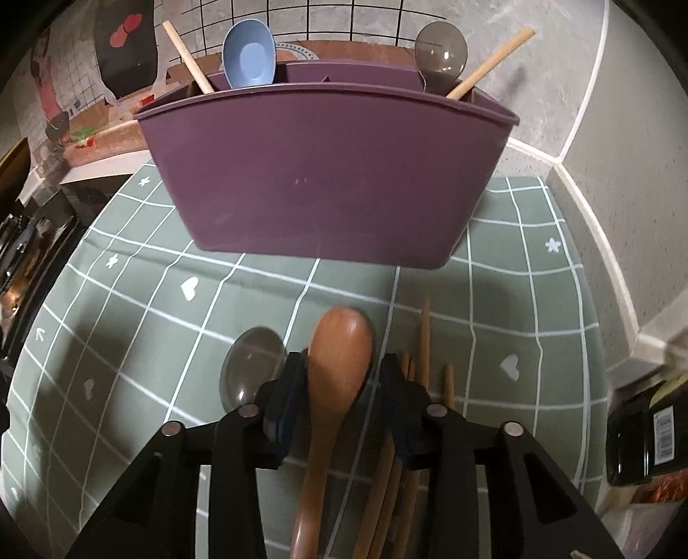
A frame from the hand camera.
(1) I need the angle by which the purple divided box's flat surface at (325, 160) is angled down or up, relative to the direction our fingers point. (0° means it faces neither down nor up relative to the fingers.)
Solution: down by 43 degrees
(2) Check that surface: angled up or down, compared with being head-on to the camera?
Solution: down
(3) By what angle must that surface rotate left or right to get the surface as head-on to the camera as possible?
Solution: turn it right by 9 degrees
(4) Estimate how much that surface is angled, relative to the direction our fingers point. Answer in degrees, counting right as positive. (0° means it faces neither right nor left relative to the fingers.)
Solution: -7
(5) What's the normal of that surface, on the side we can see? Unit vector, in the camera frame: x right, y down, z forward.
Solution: [-0.09, 0.82, -0.57]
